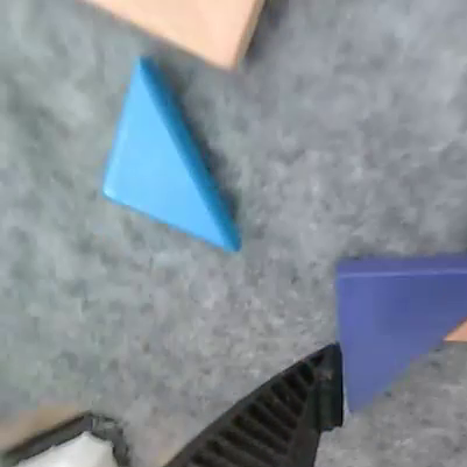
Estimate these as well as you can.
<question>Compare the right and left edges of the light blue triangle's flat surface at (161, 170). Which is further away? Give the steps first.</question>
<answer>Normal (right, down, forward): (-0.28, 0.35, -0.89)
Result: the left edge</answer>
